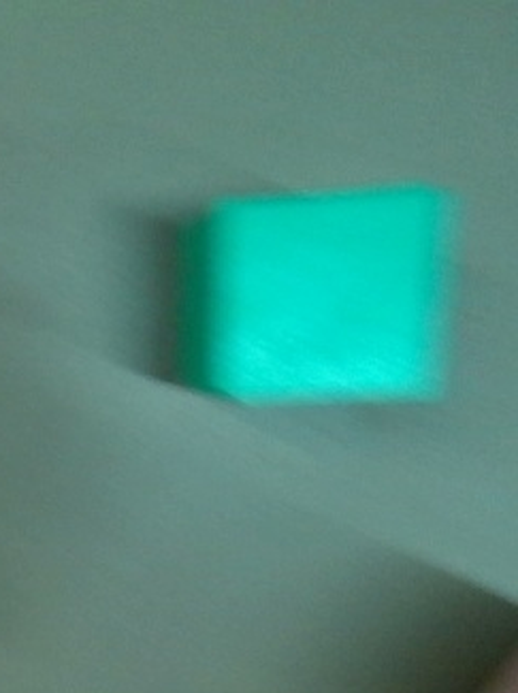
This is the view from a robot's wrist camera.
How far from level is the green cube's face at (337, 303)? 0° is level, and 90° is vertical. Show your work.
Normal (right, down, forward): (0.27, 0.02, -0.96)
Up: (0.27, 0.02, -0.96)
Result: 0°
